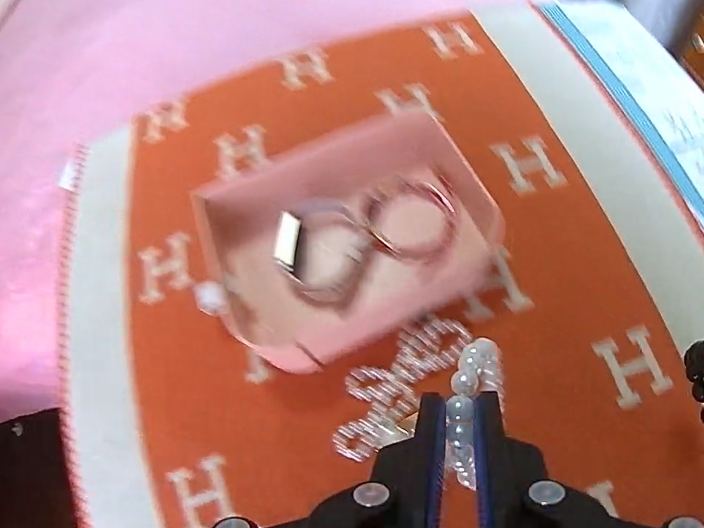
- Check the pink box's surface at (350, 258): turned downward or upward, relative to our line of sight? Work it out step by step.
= Normal (right, down, forward): x=-0.15, y=-0.43, z=-0.89
Result: up
